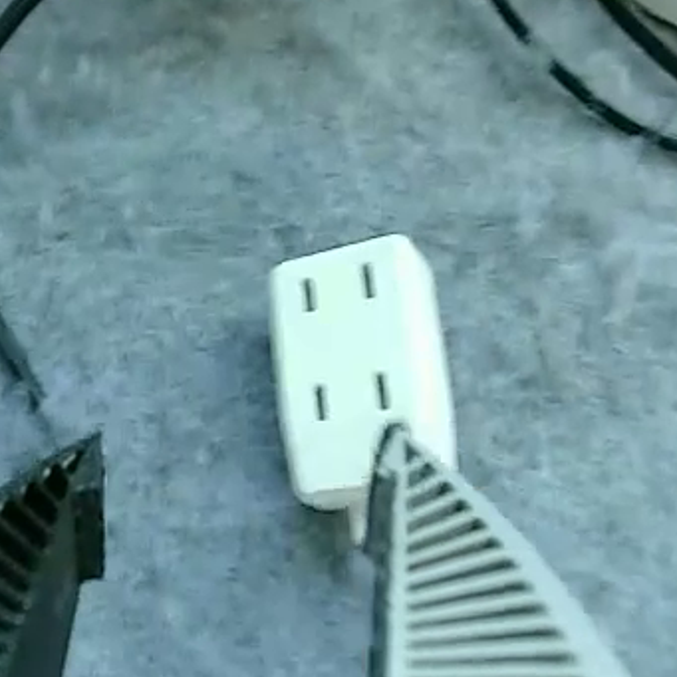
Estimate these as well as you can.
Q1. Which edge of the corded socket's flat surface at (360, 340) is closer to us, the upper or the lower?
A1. lower

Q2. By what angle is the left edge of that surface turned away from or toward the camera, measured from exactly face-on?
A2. 12° away

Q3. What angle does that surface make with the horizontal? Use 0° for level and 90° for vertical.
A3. 25°

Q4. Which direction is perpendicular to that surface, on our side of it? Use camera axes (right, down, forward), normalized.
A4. [-0.22, -0.25, -0.94]

